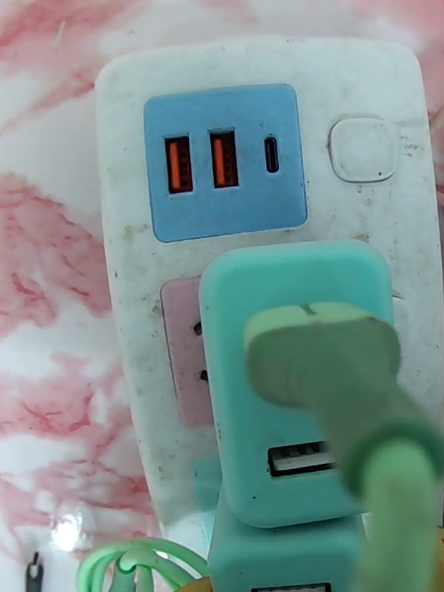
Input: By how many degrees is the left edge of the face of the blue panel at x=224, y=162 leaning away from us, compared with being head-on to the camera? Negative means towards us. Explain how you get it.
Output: Normal (right, down, forward): (0.02, 0.10, -1.00)
Result: -1
